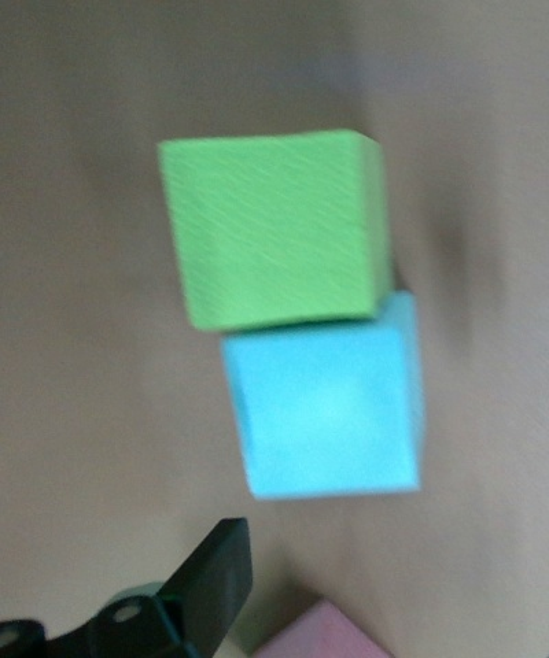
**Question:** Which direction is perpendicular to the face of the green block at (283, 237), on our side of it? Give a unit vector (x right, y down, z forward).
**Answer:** [-0.29, 0.27, -0.92]

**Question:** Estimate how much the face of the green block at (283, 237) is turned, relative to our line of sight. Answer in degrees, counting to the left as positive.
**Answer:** 17

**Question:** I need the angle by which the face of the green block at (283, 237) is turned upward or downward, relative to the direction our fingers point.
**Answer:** down by 9 degrees

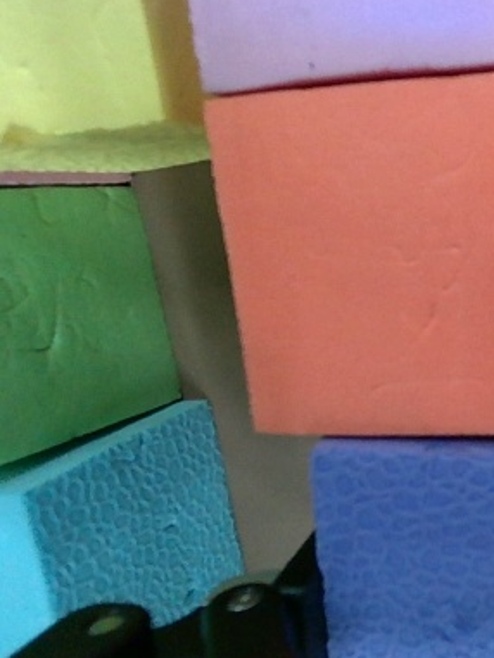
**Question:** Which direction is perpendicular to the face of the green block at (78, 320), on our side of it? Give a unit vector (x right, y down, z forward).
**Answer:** [0.81, -0.09, -0.58]

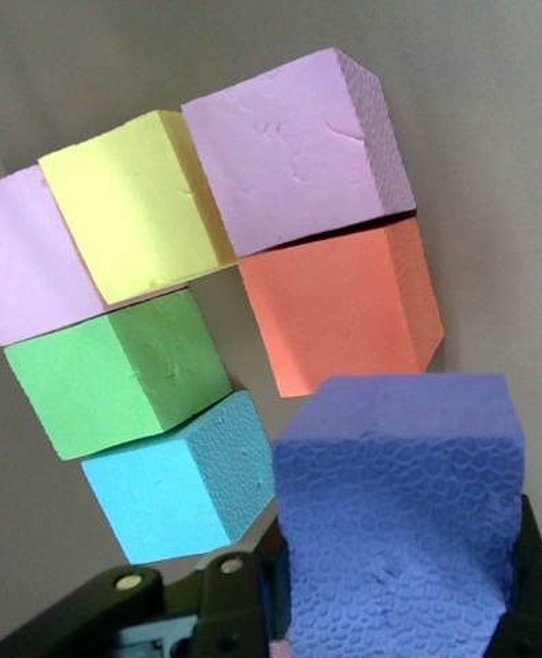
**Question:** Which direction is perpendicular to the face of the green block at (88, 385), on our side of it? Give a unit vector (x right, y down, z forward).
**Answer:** [-0.42, 0.27, -0.86]

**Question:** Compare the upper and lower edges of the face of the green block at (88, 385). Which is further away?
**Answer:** lower

